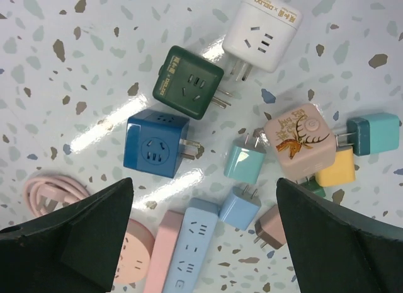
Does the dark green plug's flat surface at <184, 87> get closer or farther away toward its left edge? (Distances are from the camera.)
Farther away.
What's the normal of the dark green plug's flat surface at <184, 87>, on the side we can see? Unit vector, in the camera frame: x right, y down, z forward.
x=-0.09, y=0.31, z=-0.95
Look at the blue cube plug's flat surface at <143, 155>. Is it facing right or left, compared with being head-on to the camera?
Left.
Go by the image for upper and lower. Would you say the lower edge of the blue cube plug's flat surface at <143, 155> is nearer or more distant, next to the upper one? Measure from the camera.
More distant.
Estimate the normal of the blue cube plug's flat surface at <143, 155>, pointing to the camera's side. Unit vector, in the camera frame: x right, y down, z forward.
x=-0.10, y=0.30, z=-0.95
